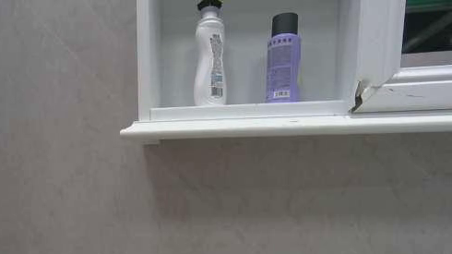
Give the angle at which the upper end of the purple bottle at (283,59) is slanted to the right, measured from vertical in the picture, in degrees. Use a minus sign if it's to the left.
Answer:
0
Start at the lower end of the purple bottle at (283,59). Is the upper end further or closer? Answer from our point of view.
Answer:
Further.
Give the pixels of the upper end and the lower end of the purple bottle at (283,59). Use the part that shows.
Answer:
(283,13) and (283,102)
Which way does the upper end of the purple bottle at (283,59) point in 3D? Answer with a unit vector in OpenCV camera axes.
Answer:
(-0.04, -0.99, 0.16)
